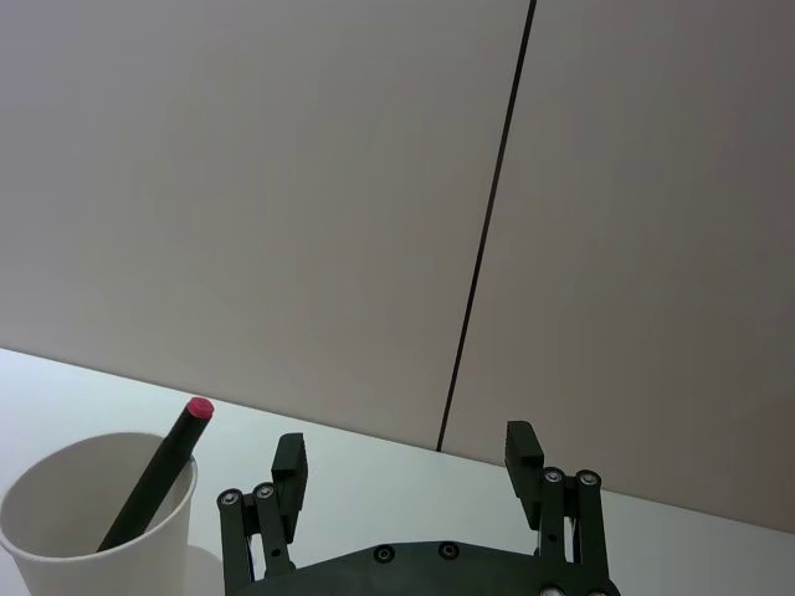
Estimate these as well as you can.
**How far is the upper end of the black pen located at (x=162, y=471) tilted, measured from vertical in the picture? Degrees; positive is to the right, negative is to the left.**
30

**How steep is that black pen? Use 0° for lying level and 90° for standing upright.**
54 degrees

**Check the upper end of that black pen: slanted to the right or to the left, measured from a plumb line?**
Right

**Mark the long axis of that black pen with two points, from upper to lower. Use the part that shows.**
(x=204, y=398) and (x=112, y=556)

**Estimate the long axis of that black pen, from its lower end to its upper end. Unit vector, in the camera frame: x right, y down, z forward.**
(0.51, -0.86, 0.01)

